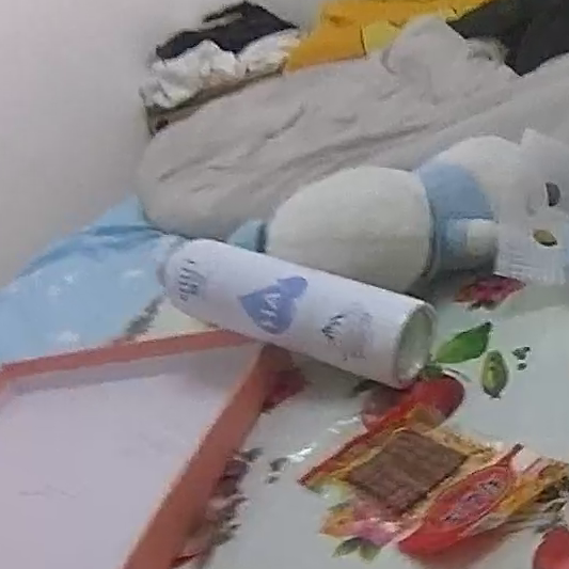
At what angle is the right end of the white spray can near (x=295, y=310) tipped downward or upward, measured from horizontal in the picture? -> 18 degrees downward
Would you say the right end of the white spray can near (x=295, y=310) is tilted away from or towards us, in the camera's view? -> towards us
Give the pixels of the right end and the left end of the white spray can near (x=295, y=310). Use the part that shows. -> (x=431, y=355) and (x=160, y=266)
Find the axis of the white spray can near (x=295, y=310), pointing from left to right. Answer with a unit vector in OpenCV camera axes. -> x=0.79, y=0.25, z=-0.55
